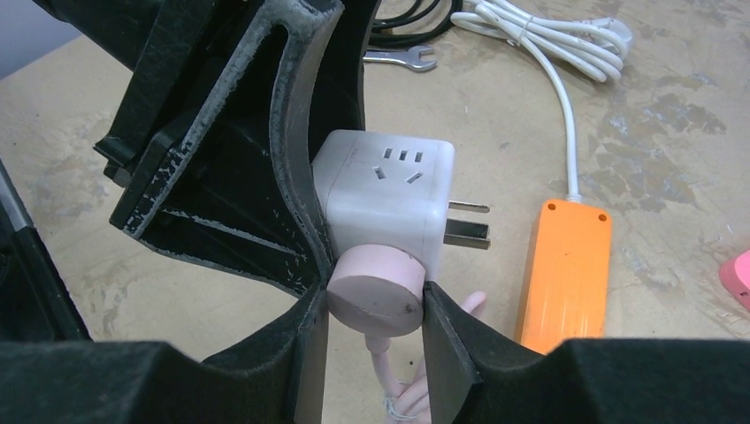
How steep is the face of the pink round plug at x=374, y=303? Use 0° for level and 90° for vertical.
60°
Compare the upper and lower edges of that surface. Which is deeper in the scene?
lower
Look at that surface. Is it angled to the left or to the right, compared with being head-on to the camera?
left
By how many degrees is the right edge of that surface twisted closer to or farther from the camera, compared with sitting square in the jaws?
closer by 10°
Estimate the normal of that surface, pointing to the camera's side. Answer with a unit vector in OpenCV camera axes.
x=-0.18, y=0.56, z=-0.81
